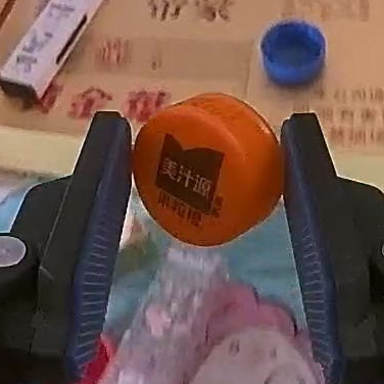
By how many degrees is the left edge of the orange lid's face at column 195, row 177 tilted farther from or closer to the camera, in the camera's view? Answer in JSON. {"direction": "farther", "degrees": 27}
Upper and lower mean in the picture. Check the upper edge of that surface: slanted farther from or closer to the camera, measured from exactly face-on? Closer
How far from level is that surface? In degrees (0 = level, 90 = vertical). 47°
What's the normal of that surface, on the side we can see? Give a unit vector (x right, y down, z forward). [-0.45, 0.19, -0.87]
